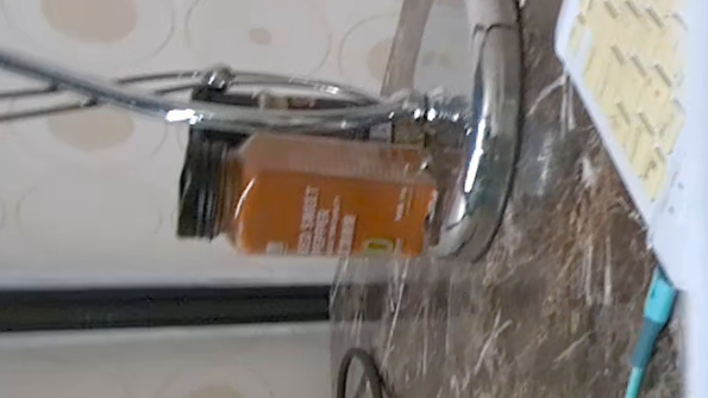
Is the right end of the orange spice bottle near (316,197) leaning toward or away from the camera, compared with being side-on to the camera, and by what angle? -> 4° away
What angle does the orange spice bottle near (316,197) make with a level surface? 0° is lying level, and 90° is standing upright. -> 88°
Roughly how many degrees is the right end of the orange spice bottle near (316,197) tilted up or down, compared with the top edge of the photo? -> 3° down
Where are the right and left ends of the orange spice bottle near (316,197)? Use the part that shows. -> (435,202) and (179,191)
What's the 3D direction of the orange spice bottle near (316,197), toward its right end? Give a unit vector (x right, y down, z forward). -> x=0.99, y=0.06, z=0.11
